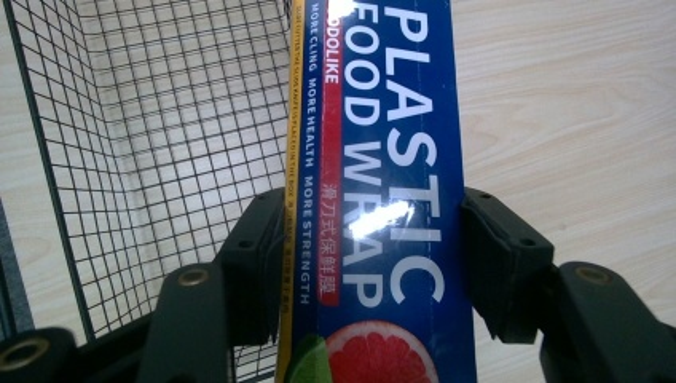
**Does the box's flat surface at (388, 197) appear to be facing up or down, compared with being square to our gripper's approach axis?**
up

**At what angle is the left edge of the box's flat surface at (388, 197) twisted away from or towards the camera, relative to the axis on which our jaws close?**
11 degrees towards

